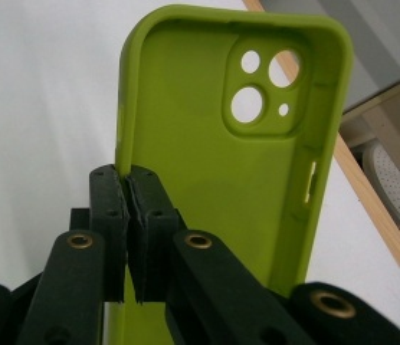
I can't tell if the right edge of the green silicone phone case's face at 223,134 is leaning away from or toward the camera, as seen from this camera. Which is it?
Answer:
Away.
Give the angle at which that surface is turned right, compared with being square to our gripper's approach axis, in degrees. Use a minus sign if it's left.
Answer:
8
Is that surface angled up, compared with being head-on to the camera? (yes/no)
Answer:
No.
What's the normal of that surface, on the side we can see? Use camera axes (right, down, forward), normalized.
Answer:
[0.44, 0.23, -0.87]
